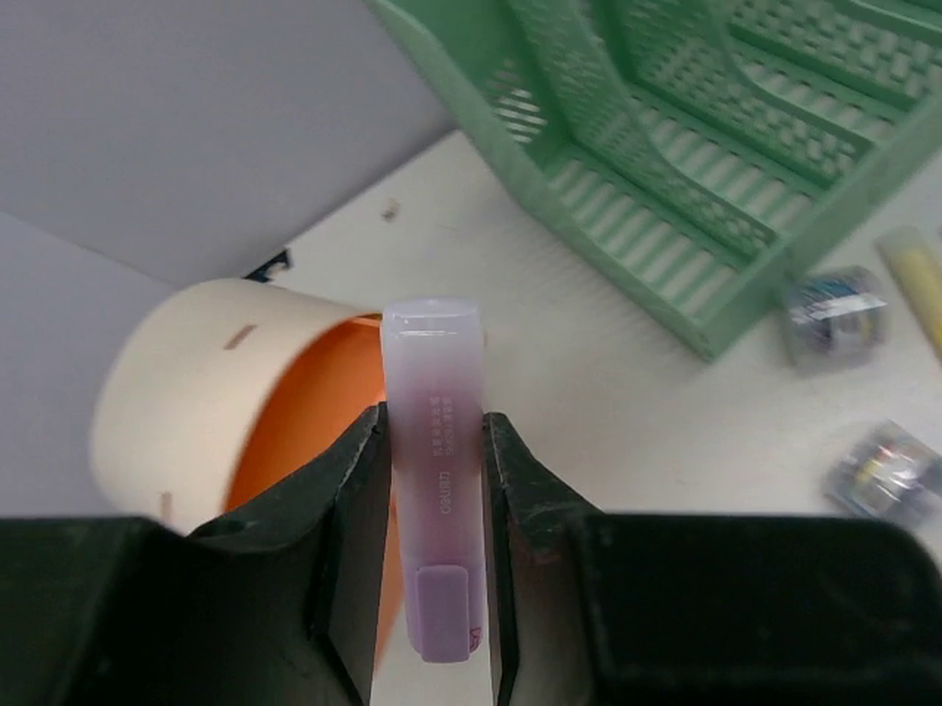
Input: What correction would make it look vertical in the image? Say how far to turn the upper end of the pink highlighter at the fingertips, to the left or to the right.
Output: turn it 3 degrees right
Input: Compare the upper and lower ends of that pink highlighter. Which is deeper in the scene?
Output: lower
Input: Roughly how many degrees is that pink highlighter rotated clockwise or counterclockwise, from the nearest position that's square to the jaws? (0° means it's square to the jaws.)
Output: 2 degrees CCW
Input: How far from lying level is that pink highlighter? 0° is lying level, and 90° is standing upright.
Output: 35 degrees
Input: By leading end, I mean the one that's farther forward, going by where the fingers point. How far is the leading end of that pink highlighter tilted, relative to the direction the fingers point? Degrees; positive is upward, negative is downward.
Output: 60
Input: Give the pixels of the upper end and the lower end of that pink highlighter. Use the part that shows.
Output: (429, 299) and (447, 662)
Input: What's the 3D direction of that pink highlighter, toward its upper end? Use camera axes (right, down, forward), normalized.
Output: (-0.02, -0.94, -0.35)
